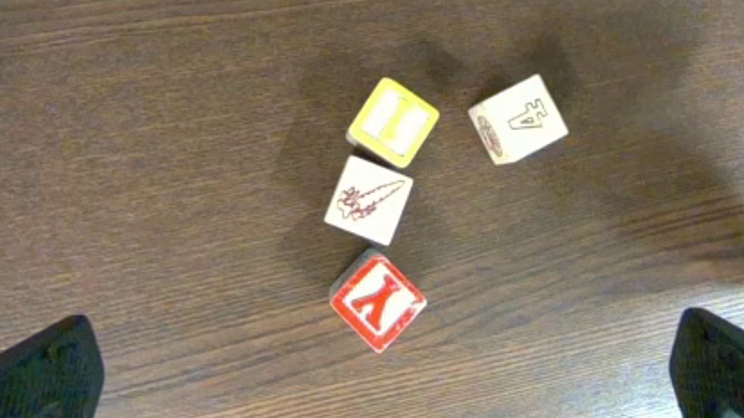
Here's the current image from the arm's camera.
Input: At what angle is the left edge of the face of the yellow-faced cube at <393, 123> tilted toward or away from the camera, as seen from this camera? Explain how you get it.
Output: Normal (right, down, forward): (0.08, 0.05, -1.00)
Result: 7° toward the camera
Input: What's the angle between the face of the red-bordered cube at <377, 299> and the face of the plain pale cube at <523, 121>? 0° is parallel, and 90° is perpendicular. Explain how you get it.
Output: Normal (right, down, forward): (0.06, 0.03, -1.00)
Other normal: (0.05, 0.04, -1.00)
Result: 1°
